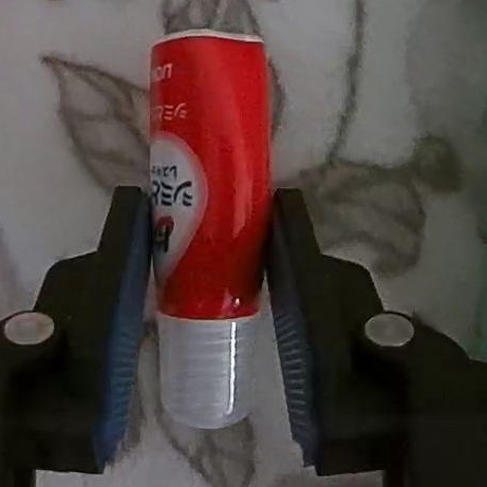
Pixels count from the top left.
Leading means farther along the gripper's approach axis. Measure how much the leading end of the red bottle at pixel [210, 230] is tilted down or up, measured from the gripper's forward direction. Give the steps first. Ends: upper [209, 31]; lower [210, 428]
Axis, lower to upper (right, down, forward): (0.00, -0.96, -0.27)
Fingers: (-0.06, -0.55, 0.84)
Result: 73 deg up
